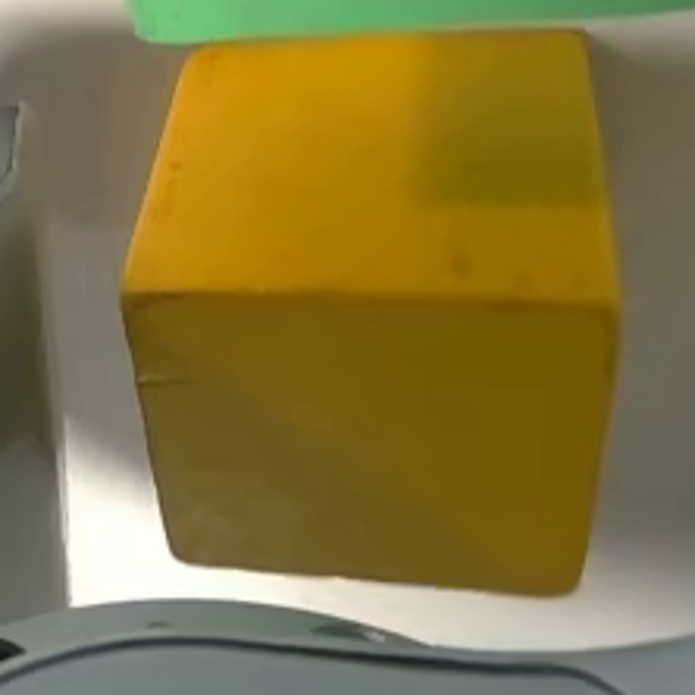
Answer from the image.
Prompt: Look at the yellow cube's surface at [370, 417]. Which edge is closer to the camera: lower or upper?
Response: The upper edge.

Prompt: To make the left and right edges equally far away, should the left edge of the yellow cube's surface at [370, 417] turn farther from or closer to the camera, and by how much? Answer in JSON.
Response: {"turn": "closer", "degrees": 4}

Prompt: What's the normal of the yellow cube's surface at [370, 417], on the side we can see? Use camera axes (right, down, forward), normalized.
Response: x=-0.06, y=0.63, z=-0.78

